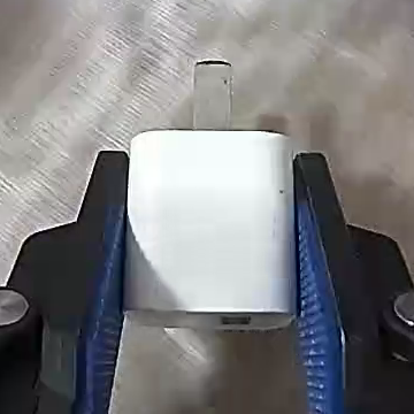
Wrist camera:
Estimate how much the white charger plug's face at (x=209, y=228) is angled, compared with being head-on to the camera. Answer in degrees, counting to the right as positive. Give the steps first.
Normal (right, down, forward): [-0.09, -0.20, -0.98]
Result: -5

